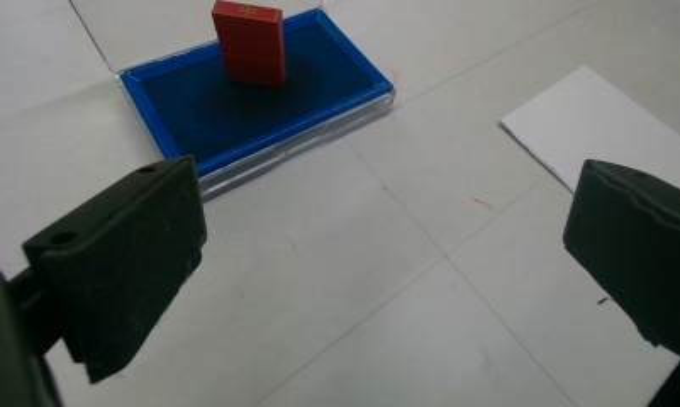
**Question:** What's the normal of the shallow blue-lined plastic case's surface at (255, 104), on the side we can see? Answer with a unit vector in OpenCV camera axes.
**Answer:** (0.07, -0.48, -0.88)

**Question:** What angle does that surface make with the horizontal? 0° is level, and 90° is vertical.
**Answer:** 0°.

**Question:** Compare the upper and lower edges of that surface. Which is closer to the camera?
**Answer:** The lower edge.

